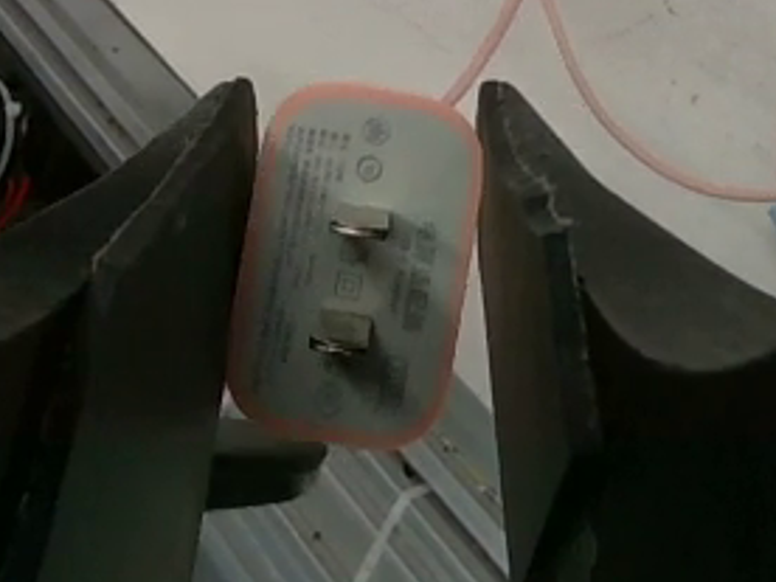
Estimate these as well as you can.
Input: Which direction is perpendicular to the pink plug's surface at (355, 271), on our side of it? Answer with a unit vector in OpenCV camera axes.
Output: (-0.05, 0.05, -1.00)
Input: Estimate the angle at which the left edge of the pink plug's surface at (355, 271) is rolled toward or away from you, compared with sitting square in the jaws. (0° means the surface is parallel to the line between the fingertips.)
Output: 2 deg away from me
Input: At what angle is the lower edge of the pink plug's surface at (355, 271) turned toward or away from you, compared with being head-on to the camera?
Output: 2 deg away from me
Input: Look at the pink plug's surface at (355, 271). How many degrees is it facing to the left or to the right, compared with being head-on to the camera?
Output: 4 deg to the left
